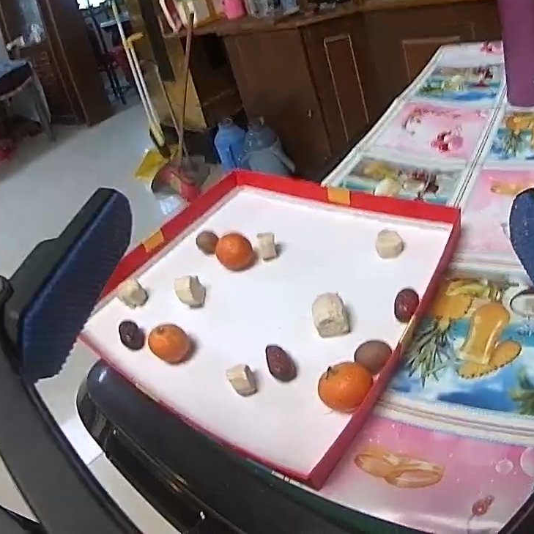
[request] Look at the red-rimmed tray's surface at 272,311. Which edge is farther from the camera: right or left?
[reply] Left
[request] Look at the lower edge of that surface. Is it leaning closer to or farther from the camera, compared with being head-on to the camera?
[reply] Closer
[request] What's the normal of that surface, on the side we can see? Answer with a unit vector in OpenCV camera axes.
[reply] [-0.23, -0.71, -0.66]
